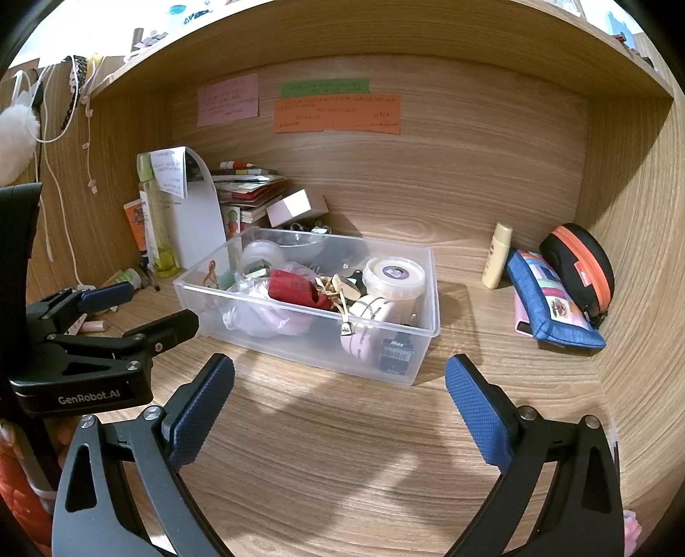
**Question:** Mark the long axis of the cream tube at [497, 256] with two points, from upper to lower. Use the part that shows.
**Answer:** [505, 224] and [487, 287]

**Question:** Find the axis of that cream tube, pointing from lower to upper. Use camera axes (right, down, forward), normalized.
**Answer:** x=0.00, y=-0.85, z=-0.53

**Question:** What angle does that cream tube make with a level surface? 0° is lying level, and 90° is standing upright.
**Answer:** 89°

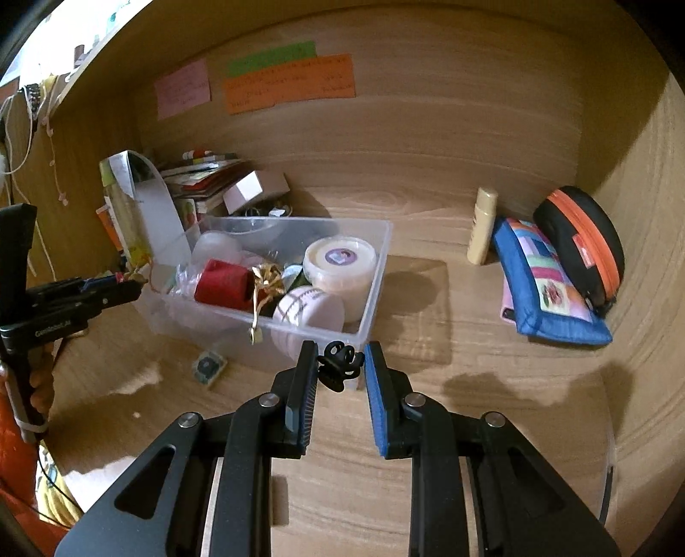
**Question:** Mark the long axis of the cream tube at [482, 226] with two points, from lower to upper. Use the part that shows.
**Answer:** [475, 265] and [488, 188]

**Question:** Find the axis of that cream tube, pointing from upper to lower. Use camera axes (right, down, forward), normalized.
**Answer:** x=0.09, y=0.79, z=0.60

